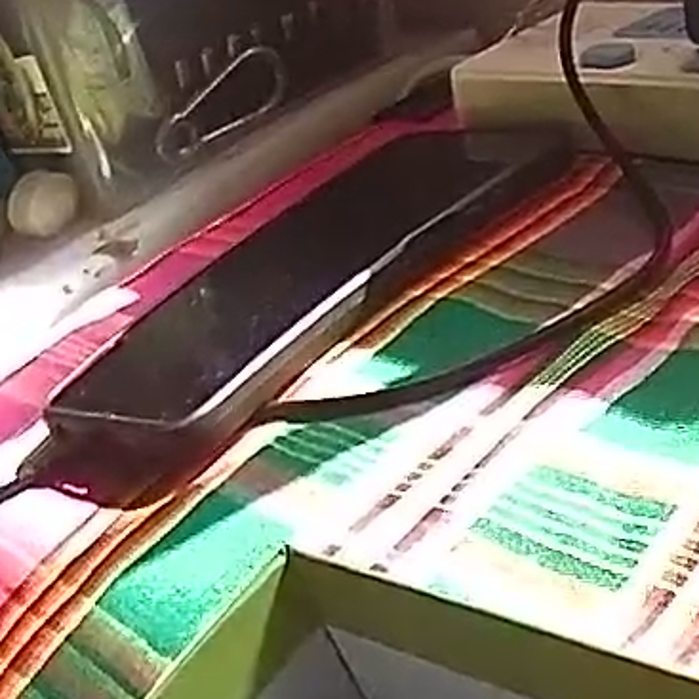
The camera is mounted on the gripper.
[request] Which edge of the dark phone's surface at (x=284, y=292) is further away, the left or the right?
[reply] The left edge
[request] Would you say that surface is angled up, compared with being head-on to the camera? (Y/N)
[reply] Y
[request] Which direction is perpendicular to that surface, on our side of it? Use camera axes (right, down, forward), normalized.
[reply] (-0.33, -0.85, -0.42)
